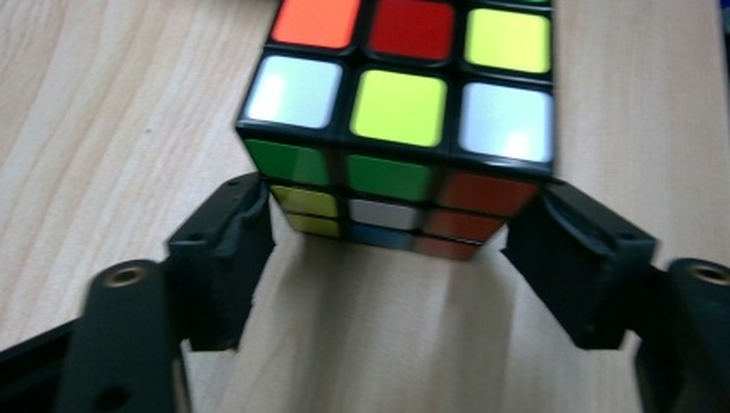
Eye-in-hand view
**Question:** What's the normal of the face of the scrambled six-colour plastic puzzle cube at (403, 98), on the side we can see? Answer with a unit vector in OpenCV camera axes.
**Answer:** (-0.02, -0.31, -0.95)

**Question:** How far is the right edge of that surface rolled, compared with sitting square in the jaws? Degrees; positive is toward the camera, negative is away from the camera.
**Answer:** 1

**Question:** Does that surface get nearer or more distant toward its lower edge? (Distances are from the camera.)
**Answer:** nearer

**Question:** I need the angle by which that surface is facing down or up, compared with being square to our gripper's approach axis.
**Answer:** 36 degrees up

